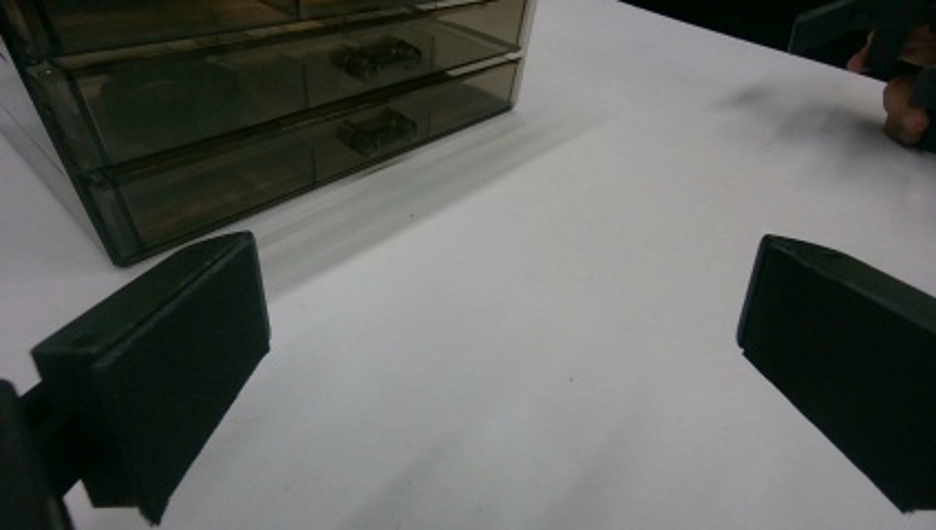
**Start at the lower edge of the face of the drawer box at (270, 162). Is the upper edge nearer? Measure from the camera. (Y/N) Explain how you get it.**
Normal (right, down, forward): x=0.75, y=0.52, z=-0.42
Result: Y

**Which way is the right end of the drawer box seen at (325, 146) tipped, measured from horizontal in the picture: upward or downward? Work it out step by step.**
Ends: right (521, 78); left (95, 227)
Result: up

